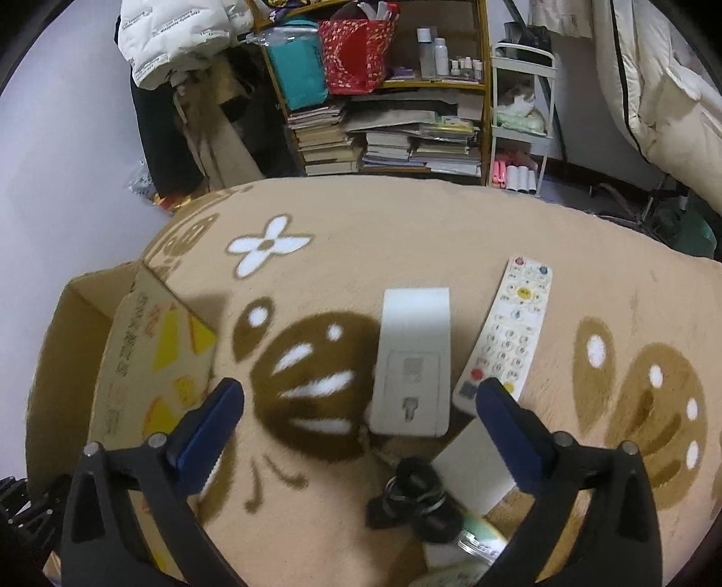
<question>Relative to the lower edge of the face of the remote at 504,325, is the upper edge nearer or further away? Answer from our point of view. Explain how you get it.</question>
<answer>Normal (right, down, forward): (-0.22, -0.62, -0.75)
Result: further away</answer>
